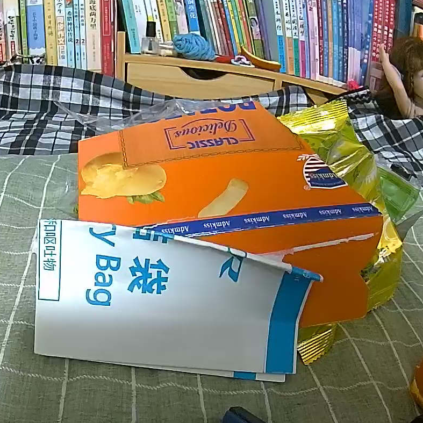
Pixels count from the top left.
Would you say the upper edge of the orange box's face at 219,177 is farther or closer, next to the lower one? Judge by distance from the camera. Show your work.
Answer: Normal (right, down, forward): x=0.03, y=-0.69, z=-0.72
Result: farther
